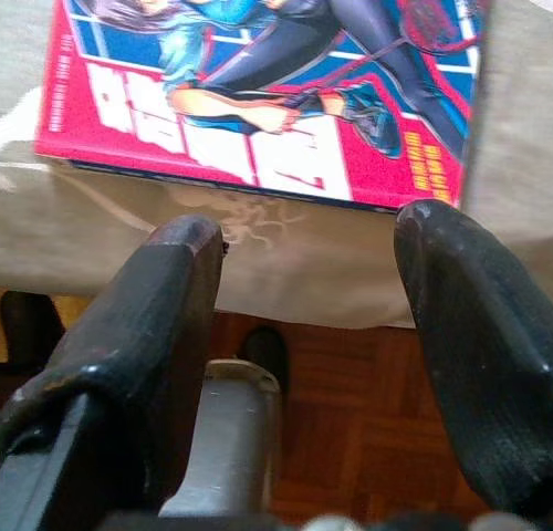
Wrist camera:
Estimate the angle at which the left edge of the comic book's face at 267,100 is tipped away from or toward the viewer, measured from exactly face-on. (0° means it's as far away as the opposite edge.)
5° away from the viewer
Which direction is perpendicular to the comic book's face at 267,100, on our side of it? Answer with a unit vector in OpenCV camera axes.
x=-0.06, y=0.01, z=-1.00
